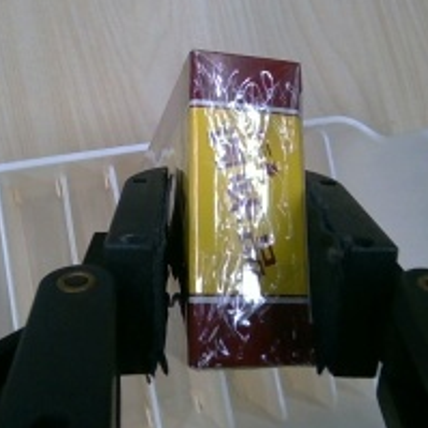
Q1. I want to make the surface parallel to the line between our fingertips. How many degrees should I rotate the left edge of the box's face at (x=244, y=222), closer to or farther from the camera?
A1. Turn it 9° farther from the camera

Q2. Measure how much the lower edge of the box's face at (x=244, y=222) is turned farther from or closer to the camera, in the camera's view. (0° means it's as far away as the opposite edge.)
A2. 5° closer

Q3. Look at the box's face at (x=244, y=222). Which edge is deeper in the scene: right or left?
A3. Right

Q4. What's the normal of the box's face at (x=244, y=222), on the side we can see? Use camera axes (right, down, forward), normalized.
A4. (0.23, -0.10, -0.97)

